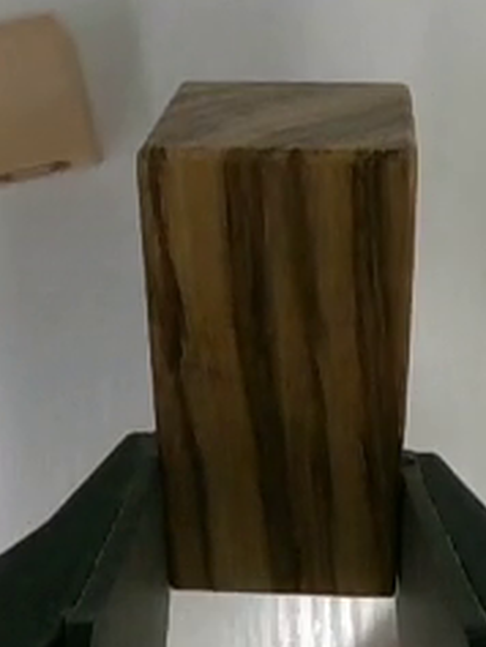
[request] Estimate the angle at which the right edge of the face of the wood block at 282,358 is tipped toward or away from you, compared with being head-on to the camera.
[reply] 1° toward
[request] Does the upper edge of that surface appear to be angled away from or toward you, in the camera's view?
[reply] toward
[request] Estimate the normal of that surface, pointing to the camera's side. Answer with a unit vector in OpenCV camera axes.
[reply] [-0.05, 0.45, -0.89]
